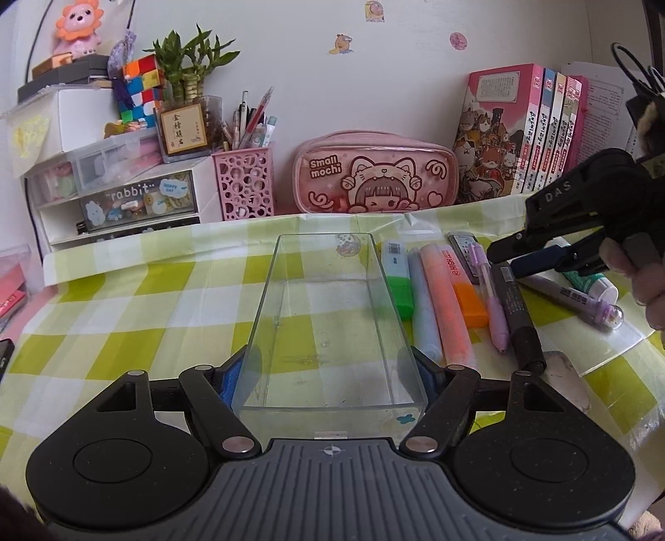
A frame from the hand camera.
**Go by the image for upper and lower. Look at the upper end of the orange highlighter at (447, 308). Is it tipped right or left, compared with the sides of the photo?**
left

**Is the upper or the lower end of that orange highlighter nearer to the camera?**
the lower end

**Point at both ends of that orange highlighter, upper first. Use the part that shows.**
(427, 244) and (463, 373)

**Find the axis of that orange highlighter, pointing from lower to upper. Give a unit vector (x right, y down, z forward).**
x=0.09, y=-0.56, z=0.82

